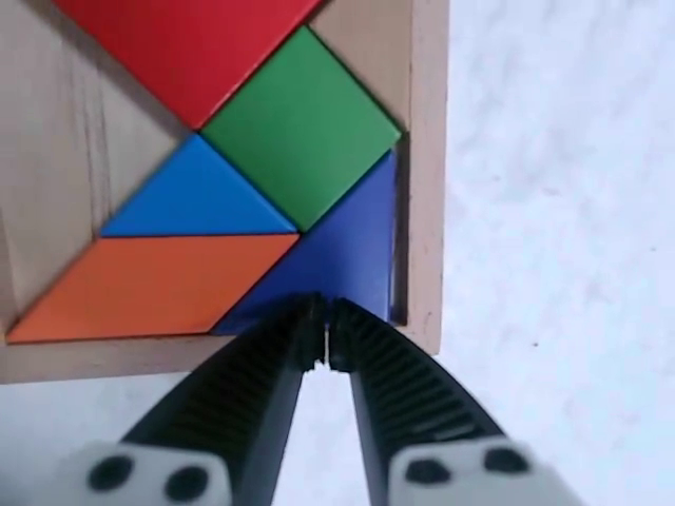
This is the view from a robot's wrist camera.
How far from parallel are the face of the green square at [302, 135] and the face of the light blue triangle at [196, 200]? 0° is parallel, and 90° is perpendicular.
1 degree

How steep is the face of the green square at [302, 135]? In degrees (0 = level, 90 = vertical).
3 degrees

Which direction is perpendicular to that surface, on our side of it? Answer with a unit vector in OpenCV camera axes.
x=0.10, y=0.20, z=-0.98

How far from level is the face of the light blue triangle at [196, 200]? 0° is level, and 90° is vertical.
4 degrees

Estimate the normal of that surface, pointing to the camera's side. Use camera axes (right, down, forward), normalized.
x=0.09, y=0.21, z=-0.97

